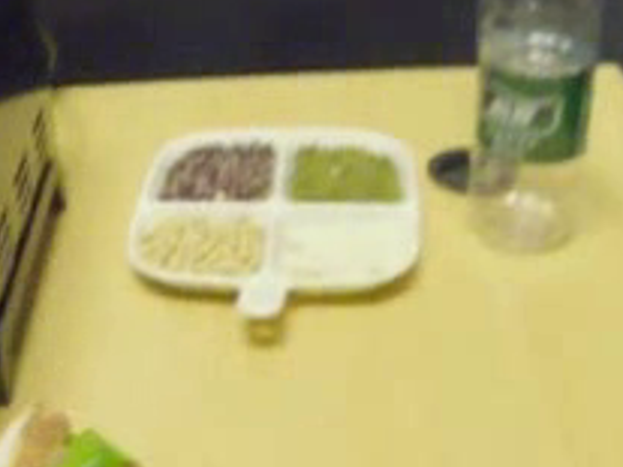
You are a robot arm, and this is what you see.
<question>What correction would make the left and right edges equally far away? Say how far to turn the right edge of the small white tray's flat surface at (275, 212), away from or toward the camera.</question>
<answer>turn it away from the camera by 2 deg</answer>
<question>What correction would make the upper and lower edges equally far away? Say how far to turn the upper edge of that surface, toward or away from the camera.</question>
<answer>turn it toward the camera by 53 deg</answer>
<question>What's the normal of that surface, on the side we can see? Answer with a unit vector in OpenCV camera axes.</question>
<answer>x=0.00, y=-0.78, z=-0.63</answer>
